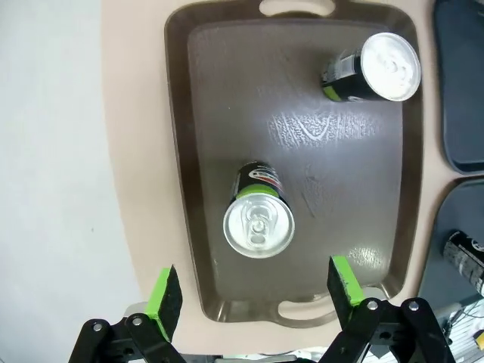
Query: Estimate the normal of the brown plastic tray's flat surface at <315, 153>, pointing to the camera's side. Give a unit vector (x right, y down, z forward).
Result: x=-0.01, y=0.26, z=-0.97
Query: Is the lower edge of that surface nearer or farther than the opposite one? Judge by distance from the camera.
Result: farther
